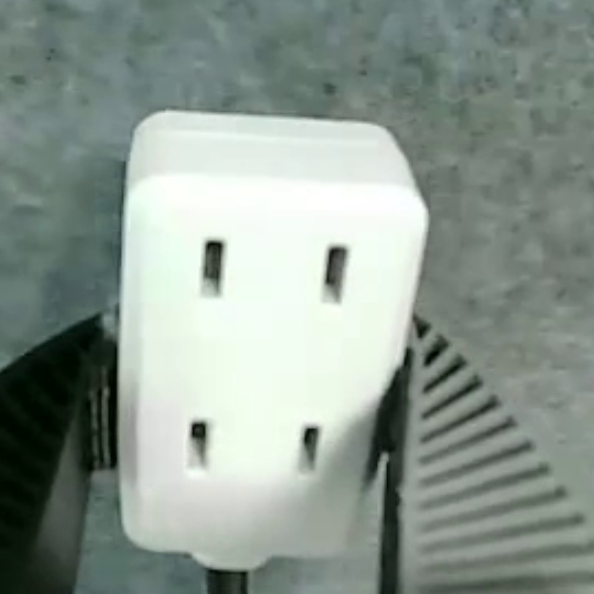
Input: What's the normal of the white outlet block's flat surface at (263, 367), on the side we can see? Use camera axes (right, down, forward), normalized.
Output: (0.09, 0.52, -0.85)
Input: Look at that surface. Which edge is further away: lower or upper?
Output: lower
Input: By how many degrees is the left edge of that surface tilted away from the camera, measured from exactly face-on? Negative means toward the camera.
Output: -4
